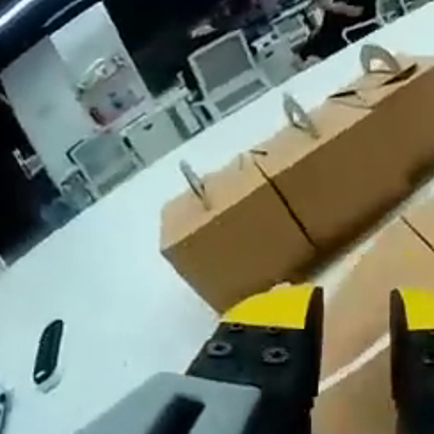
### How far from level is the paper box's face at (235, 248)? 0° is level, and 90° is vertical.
90 deg

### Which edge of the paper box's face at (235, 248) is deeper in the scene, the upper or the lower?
the lower edge

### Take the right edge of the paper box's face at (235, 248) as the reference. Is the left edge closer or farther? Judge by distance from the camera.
closer

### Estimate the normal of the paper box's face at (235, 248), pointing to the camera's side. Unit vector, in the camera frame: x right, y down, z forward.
x=0.13, y=0.35, z=-0.93

